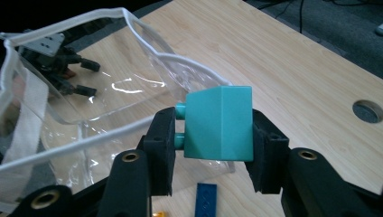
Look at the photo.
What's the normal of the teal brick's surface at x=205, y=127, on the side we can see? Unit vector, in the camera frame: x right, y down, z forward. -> (-0.63, -0.16, -0.76)
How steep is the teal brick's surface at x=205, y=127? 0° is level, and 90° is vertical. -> 37 degrees
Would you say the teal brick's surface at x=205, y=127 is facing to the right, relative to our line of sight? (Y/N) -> N
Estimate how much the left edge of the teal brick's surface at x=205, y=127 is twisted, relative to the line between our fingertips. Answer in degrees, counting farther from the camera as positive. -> 40
